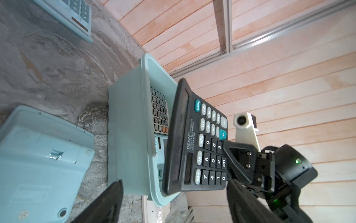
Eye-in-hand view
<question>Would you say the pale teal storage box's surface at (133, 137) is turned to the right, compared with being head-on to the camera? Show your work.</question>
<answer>Normal (right, down, forward): [-0.53, -0.18, -0.83]
Result: no</answer>
